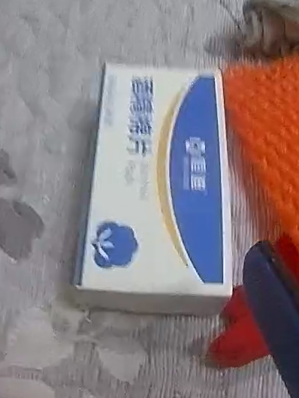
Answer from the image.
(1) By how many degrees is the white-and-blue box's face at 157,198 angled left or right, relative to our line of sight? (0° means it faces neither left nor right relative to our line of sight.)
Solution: Right by 5 degrees
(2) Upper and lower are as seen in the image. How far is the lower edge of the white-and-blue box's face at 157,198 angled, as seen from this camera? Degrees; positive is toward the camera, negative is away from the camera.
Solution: 25
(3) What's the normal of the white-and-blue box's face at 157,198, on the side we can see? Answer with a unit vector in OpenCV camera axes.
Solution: (0.07, -0.42, -0.90)
